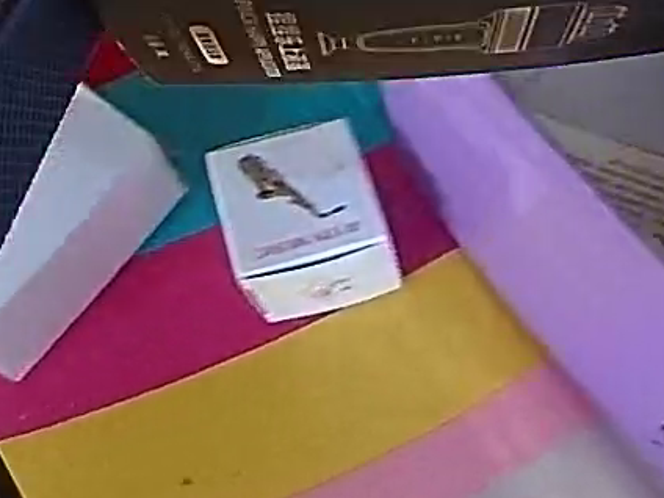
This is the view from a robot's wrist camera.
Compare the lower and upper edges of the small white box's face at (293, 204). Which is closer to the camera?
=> lower
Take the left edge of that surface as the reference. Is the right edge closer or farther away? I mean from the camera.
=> closer
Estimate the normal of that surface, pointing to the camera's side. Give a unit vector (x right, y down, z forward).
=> x=-0.16, y=-0.35, z=-0.92
